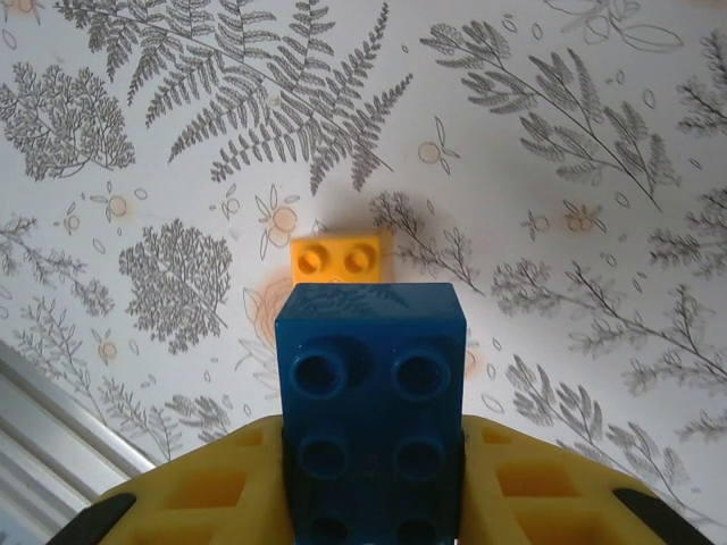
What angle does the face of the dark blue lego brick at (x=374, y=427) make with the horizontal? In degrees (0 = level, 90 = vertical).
5°

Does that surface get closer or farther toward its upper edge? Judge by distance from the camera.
Closer

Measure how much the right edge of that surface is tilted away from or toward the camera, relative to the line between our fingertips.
5° toward

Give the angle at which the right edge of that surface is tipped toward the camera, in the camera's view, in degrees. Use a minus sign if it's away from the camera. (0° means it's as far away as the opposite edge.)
4

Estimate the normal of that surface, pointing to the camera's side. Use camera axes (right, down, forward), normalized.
[-0.09, 0.15, -0.99]

